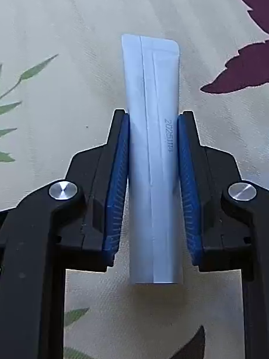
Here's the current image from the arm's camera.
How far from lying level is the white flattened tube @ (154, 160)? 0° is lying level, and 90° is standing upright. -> 7°
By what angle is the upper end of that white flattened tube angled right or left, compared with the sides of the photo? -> left by 1°
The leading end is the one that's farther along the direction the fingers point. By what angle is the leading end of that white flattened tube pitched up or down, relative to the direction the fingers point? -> up by 41°
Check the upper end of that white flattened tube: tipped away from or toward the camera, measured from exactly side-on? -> away from the camera
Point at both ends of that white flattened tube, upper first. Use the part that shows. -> (151, 34) and (158, 285)
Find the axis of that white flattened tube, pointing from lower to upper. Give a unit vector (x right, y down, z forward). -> (0.00, -0.98, 0.19)
